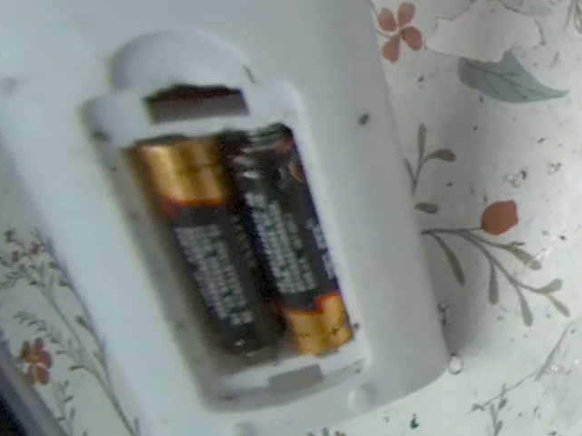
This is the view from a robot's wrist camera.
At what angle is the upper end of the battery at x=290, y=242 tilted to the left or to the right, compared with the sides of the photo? 19° left
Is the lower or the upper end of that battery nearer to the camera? Upper
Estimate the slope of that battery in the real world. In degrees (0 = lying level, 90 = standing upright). 22°
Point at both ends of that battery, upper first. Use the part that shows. x=252, y=129 and x=328, y=351
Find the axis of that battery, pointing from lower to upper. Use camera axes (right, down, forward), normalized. x=-0.26, y=-0.88, z=-0.39
